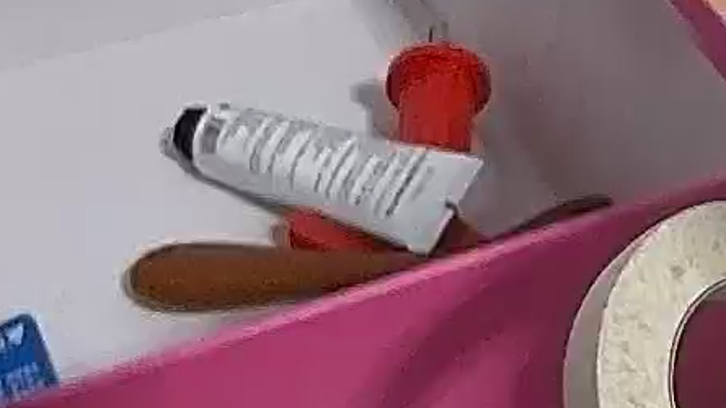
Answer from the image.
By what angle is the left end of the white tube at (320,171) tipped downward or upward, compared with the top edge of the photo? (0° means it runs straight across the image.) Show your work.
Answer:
Ends: left (172,126); right (469,215)
Result: up by 17°
